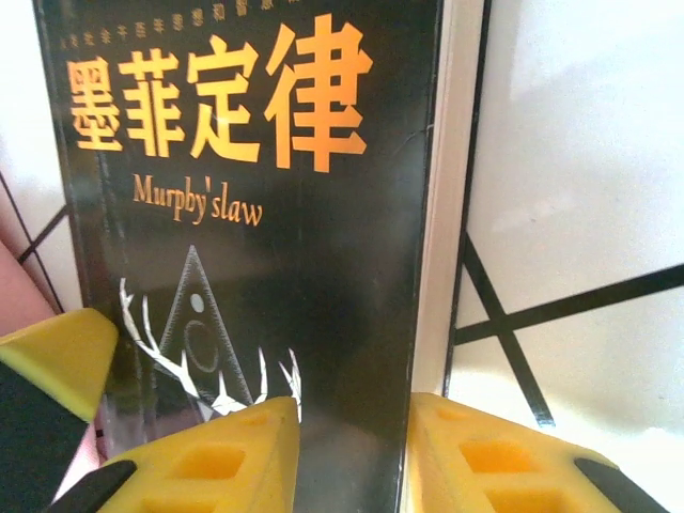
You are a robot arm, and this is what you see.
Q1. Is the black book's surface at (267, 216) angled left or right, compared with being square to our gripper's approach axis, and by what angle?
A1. Left by 34°.

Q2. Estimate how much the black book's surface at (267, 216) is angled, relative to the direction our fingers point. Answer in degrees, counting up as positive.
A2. 12

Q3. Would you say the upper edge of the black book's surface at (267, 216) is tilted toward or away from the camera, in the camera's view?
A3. Toward.

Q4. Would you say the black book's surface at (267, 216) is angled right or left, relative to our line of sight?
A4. Left.

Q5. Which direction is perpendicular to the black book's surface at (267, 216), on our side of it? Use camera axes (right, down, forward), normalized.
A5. (-0.55, 0.22, -0.81)

